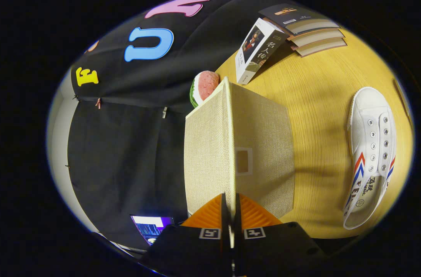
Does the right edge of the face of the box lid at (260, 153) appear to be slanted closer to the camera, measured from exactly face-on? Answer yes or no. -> no
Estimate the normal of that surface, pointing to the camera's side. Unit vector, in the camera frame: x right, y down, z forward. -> (0.47, -0.17, -0.87)
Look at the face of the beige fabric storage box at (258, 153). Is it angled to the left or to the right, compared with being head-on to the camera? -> right
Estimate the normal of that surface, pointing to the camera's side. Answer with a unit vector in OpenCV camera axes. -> (0.47, -0.17, -0.87)
